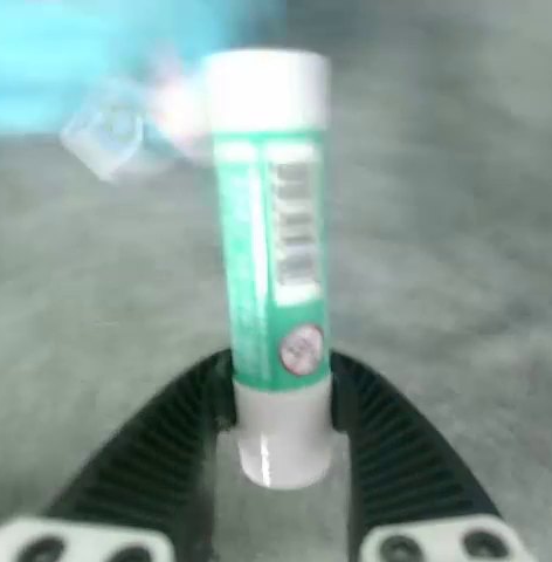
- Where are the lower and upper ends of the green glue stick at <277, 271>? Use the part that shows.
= <293, 488> and <260, 49>
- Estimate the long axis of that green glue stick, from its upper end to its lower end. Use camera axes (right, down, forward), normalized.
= x=0.07, y=0.95, z=0.29
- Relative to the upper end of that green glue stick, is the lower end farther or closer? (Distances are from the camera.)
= farther
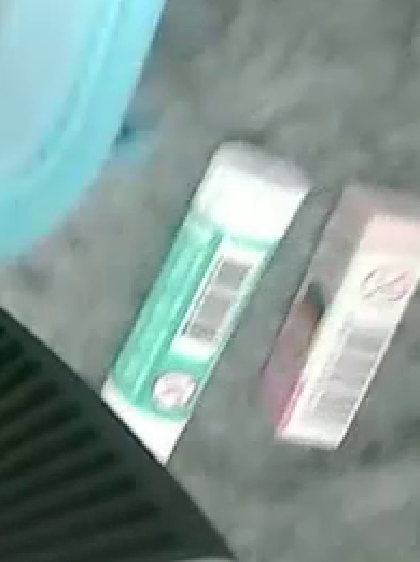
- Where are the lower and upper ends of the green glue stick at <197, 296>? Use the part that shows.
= <128, 442> and <265, 152>
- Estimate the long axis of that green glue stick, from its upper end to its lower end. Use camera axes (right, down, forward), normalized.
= x=-0.39, y=0.83, z=0.40
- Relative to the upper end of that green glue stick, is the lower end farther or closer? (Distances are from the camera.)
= farther
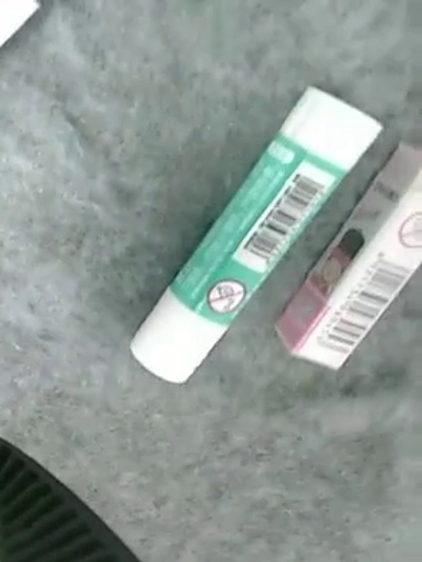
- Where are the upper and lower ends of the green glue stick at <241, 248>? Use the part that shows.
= <346, 103> and <151, 373>
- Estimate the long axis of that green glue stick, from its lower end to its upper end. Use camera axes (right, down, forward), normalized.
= x=0.54, y=-0.81, z=-0.22
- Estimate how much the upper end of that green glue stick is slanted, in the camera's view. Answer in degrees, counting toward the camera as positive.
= 10
